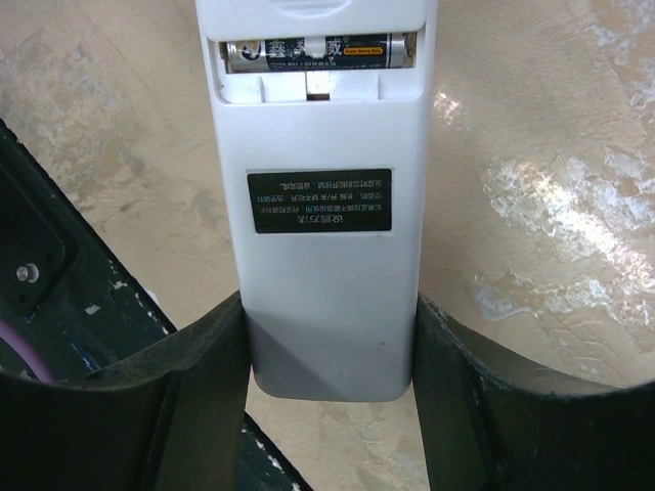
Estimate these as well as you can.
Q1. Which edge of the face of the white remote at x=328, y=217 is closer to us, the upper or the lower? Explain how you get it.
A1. Normal (right, down, forward): x=-0.08, y=0.40, z=-0.91
Result: Upper.

